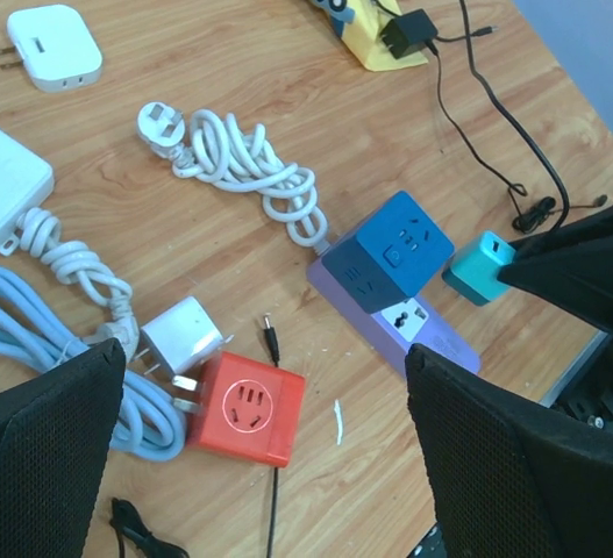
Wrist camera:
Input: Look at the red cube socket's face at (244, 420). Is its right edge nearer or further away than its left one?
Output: Further away
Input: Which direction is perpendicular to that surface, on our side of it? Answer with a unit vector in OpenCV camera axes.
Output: x=0.40, y=-0.30, z=-0.87
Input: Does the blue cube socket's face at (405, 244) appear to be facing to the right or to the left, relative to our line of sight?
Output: To the right
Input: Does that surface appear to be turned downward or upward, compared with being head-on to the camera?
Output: Upward
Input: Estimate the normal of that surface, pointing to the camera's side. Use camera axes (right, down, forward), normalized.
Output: x=0.36, y=-0.26, z=-0.89
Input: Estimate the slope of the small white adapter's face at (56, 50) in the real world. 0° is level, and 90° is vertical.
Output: 3°
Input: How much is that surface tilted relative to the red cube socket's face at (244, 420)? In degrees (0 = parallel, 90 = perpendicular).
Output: 2°
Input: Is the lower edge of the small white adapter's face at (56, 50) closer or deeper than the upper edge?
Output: Closer
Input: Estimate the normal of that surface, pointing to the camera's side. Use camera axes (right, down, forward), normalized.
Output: x=0.38, y=-0.27, z=-0.88
